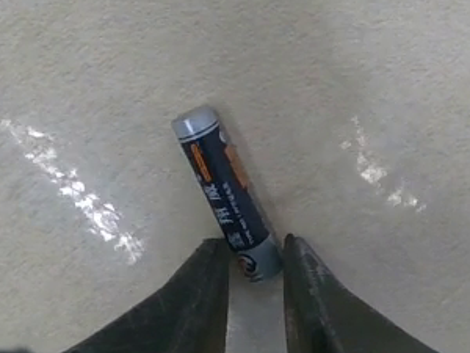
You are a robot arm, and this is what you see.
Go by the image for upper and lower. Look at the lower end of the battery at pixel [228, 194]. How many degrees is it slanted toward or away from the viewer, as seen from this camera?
away by 20°
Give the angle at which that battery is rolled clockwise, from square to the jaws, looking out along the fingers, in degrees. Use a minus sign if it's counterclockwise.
-25
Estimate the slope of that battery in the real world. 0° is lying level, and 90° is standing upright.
3°
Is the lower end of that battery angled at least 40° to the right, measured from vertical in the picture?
no
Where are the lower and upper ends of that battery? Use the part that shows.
[266, 279] and [190, 110]
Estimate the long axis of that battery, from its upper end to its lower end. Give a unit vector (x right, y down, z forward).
(0.38, 0.87, 0.31)
